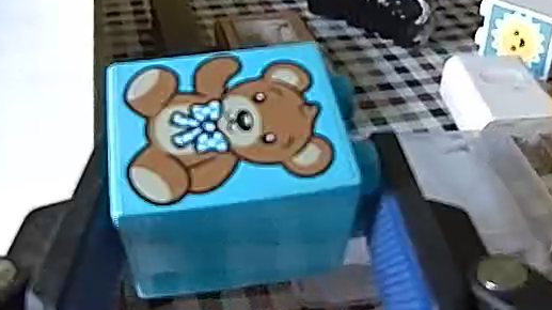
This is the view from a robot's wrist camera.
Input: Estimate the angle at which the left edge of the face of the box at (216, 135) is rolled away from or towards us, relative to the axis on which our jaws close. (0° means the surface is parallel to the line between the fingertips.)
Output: 1 degree away
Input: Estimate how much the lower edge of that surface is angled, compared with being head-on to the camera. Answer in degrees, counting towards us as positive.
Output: 35
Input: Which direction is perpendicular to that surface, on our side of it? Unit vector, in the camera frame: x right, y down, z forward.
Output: (0.04, -0.55, -0.83)
